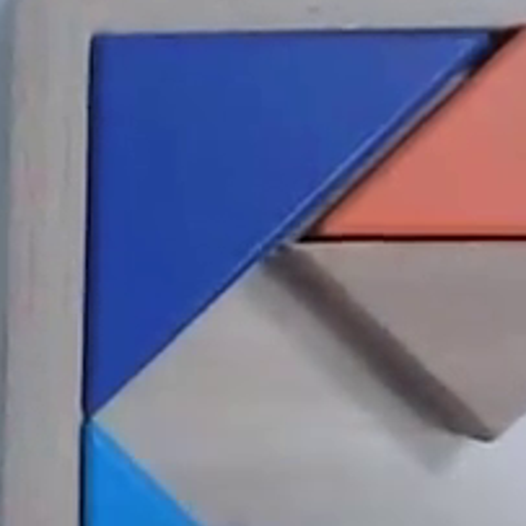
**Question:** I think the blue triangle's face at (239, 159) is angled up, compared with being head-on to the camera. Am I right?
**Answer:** yes

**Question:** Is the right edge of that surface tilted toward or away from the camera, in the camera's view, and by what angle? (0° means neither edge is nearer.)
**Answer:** away by 8°

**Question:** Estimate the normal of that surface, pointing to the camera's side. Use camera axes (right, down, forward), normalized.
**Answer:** [0.15, -0.08, -0.98]

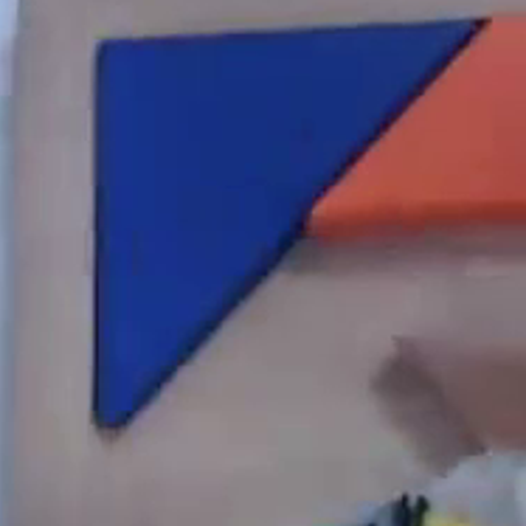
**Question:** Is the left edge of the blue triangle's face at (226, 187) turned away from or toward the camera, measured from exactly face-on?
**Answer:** away

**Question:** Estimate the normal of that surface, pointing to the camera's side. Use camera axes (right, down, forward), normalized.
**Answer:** [-0.17, -0.21, -0.96]

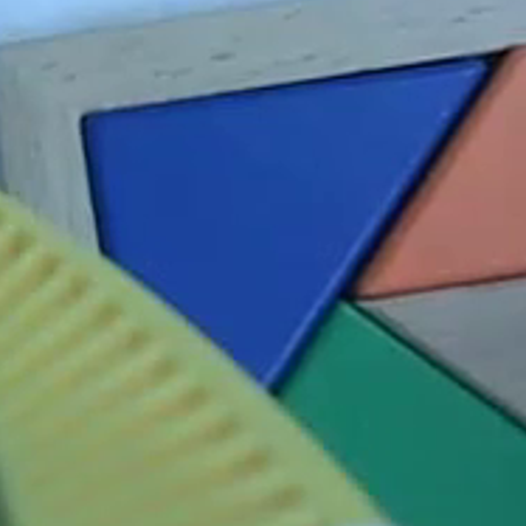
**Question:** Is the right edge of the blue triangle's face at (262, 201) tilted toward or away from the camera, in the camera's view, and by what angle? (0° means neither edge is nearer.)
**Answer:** away by 11°

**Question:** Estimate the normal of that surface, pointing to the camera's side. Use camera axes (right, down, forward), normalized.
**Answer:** [0.19, -0.04, -0.98]

